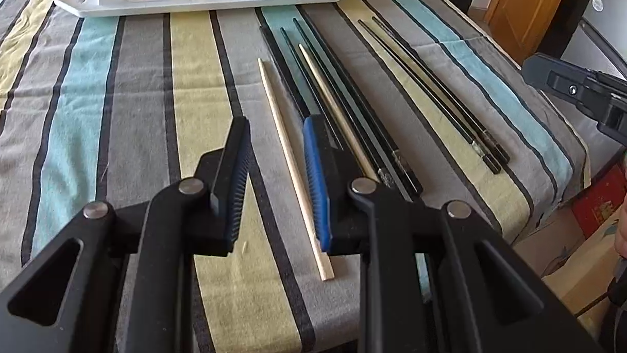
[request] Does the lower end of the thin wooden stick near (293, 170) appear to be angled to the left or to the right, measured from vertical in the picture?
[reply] To the right.
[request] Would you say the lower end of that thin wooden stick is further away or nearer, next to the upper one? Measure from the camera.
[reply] Nearer.
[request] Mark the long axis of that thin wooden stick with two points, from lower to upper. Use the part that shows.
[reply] (327, 280) and (260, 58)
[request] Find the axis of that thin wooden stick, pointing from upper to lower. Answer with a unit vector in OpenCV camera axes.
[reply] (0.29, 0.85, -0.44)
